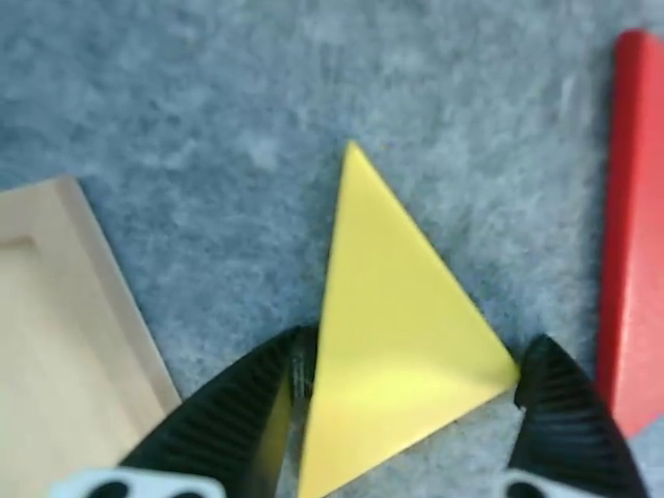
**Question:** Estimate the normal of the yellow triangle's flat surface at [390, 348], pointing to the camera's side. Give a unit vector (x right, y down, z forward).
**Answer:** (-0.02, 0.30, -0.95)

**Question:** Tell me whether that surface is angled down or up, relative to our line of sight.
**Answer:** Down

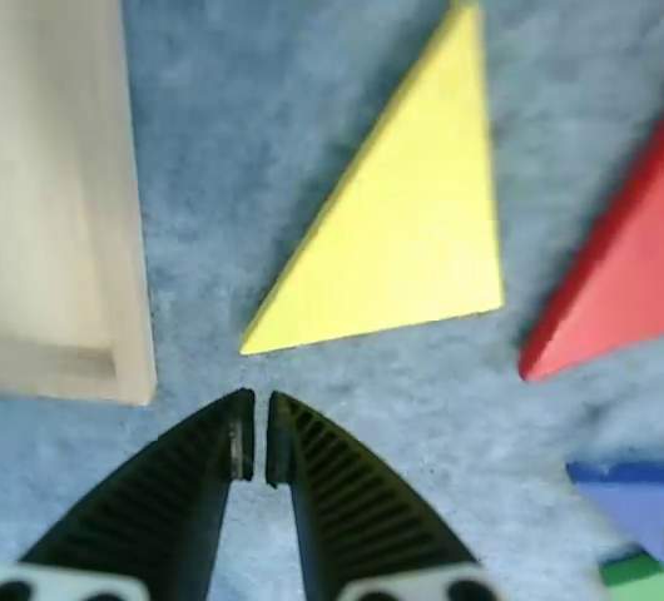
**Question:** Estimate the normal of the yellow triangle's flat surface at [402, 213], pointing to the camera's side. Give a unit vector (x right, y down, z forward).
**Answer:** (0.00, 0.59, -0.81)

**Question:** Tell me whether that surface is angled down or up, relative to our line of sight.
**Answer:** Down

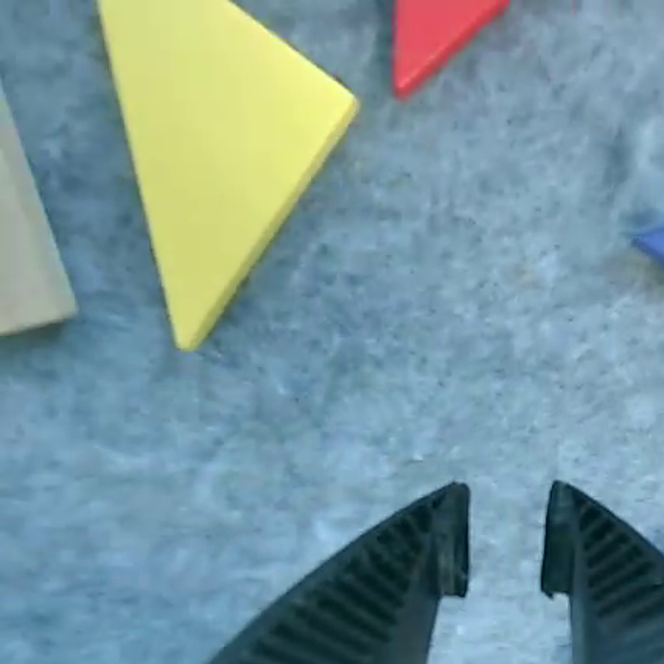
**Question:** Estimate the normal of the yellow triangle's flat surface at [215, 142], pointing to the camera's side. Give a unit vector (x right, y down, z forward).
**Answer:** (-0.19, 0.08, -0.98)

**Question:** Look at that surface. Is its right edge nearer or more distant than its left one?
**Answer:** Nearer

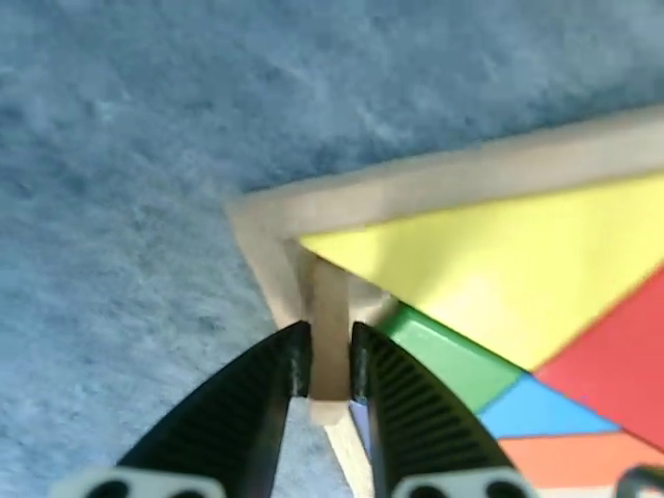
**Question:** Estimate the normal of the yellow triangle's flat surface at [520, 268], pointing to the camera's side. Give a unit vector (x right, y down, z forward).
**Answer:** (-0.16, 0.52, -0.84)

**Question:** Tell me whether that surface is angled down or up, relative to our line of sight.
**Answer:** Down

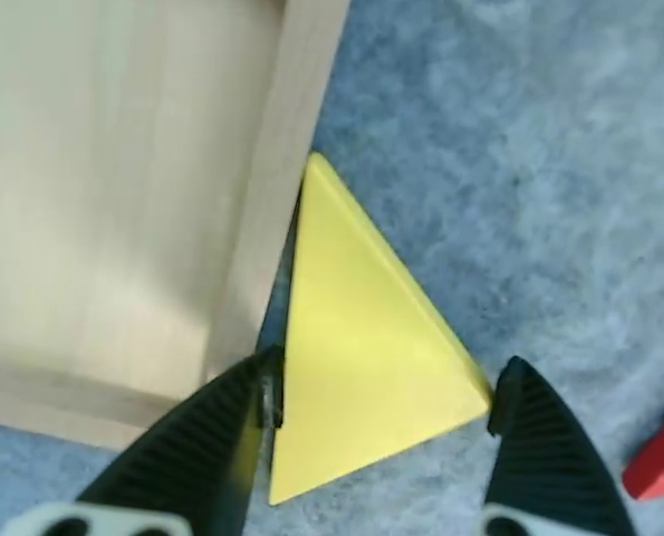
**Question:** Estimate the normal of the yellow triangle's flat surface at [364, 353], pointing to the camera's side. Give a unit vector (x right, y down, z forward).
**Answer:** (-0.14, 0.40, -0.90)

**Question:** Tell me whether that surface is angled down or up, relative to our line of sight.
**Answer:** Down

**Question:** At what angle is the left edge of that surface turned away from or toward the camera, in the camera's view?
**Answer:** 6° away

